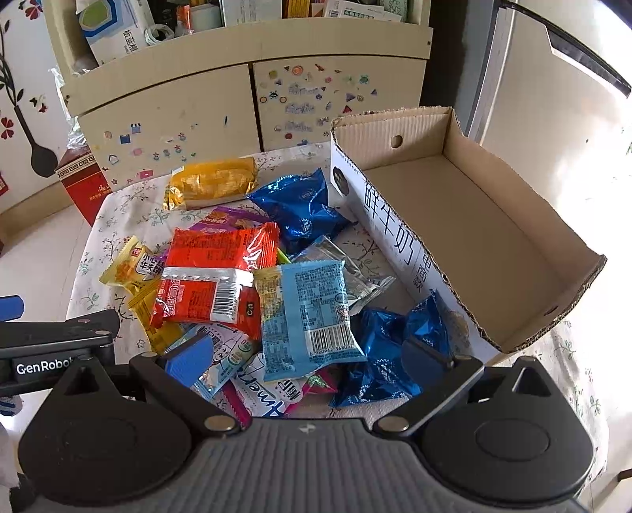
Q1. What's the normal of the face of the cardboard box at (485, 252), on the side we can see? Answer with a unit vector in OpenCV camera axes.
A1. x=-0.04, y=-0.61, z=-0.79

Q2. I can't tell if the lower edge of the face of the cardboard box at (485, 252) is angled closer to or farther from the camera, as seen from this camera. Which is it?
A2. Closer to the camera.

